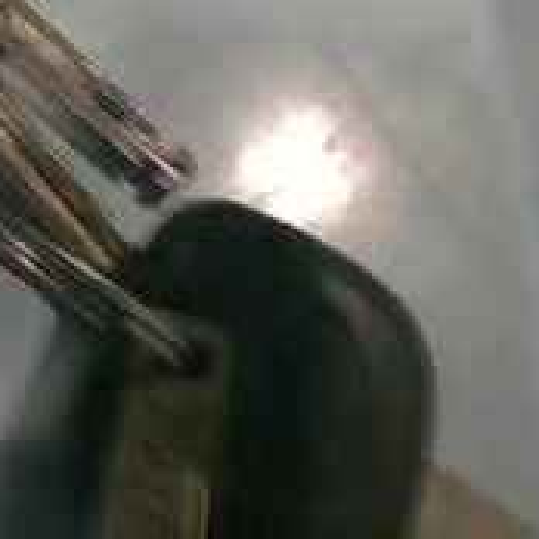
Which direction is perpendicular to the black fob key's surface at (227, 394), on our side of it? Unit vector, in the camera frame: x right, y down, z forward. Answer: [-0.04, -0.49, -0.87]
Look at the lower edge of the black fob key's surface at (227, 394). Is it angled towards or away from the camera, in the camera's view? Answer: Towards the camera
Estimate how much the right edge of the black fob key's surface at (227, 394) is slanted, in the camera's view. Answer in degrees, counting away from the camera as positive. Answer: -4
